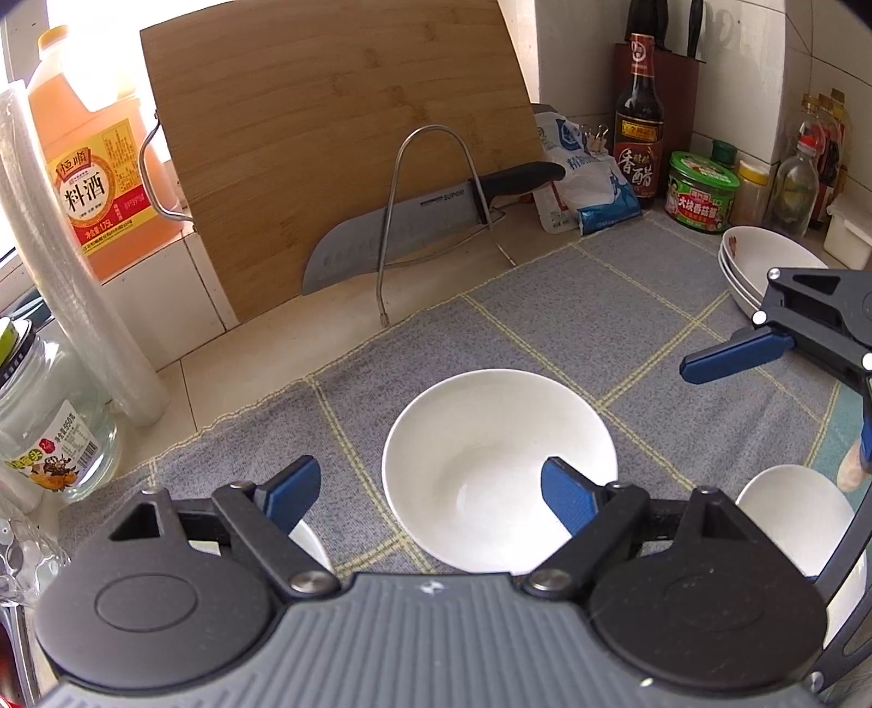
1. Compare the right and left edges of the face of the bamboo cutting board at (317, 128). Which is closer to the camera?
Left.
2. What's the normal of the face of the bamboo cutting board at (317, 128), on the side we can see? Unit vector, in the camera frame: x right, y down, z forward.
(0.57, 0.24, -0.79)
